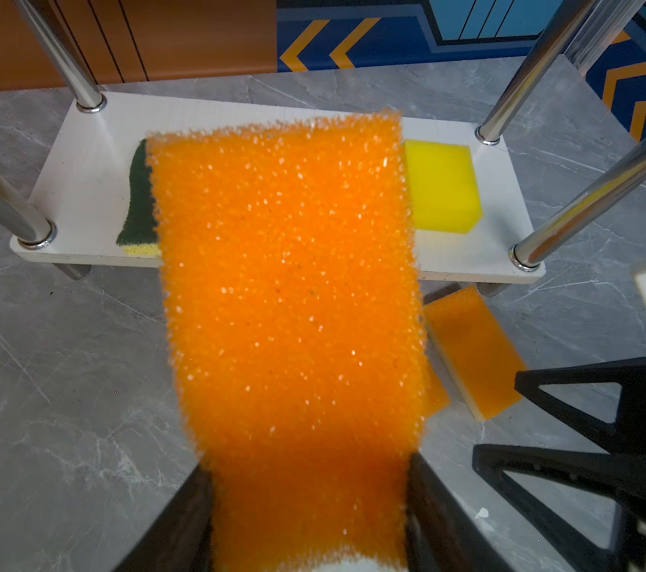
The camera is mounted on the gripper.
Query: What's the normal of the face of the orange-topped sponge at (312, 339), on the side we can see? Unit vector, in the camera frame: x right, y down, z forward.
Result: [0.14, -0.04, -0.99]
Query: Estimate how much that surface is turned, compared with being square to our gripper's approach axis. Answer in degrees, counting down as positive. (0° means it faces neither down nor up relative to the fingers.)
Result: -30
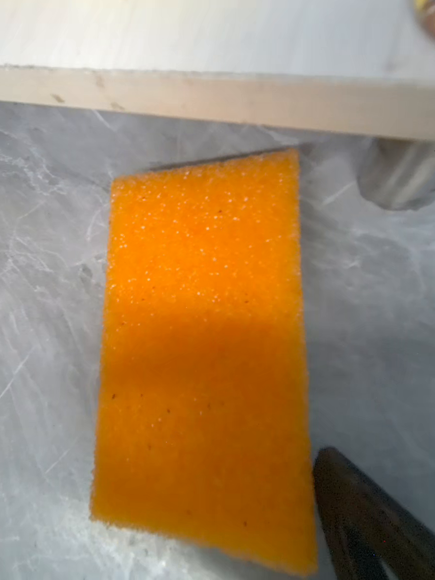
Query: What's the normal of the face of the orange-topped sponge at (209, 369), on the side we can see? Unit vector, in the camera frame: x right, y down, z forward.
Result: [-0.18, -0.17, -0.97]
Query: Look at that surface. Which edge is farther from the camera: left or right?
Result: Left.
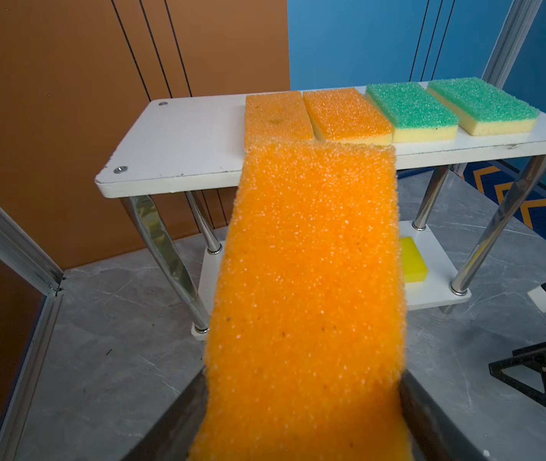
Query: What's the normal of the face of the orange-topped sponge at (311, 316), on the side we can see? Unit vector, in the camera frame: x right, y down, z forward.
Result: [-0.11, -0.41, -0.91]
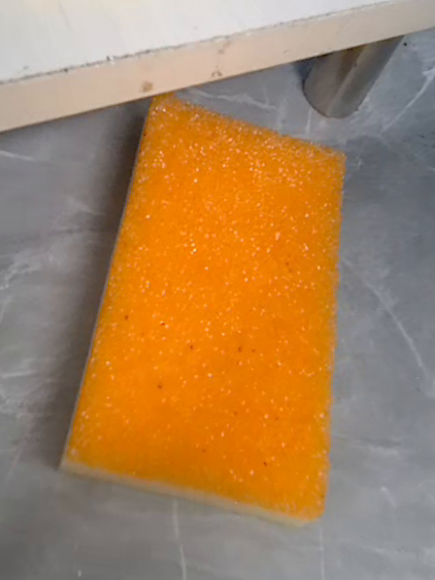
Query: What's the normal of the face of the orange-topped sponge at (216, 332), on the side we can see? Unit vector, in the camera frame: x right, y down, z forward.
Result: [0.28, -0.43, -0.86]
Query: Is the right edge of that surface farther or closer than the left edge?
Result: Farther.
